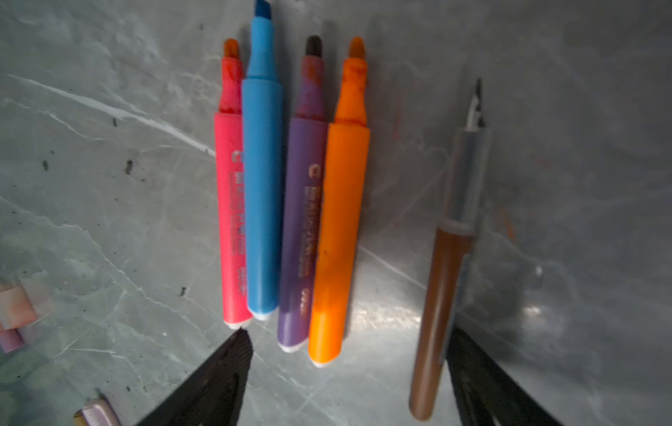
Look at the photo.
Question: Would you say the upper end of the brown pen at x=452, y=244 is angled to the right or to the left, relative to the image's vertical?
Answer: Right.

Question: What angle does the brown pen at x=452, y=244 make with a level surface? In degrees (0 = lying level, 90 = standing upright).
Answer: 8 degrees.

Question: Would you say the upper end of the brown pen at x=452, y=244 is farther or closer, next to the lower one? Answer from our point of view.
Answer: Closer.

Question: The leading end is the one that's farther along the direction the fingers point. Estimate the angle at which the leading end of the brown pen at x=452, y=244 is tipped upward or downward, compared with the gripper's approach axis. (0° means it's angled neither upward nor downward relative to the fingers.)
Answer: Up by 71 degrees.

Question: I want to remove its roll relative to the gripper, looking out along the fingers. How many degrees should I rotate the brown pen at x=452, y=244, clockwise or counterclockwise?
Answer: Turn it CCW by 8 degrees.

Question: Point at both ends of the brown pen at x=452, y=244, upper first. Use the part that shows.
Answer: x=484, y=78 and x=418, y=420

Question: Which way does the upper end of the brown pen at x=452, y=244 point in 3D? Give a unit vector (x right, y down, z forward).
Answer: (0.13, -0.98, -0.17)

